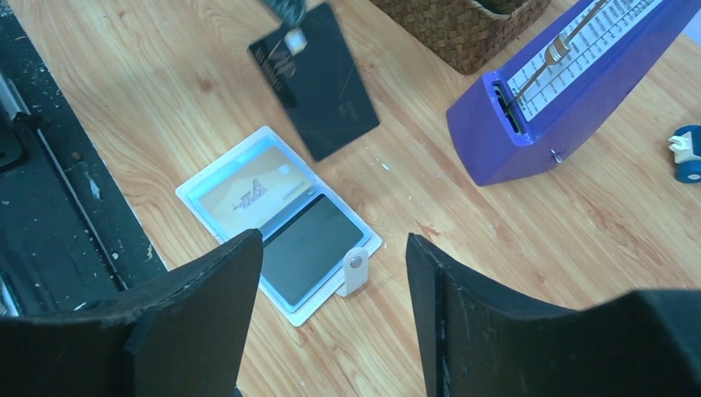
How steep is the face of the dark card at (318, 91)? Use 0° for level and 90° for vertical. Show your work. Normal (right, down, forward): x=0.36, y=0.47, z=-0.81
Up: x=0.14, y=-0.38, z=-0.92
Result: 52 degrees
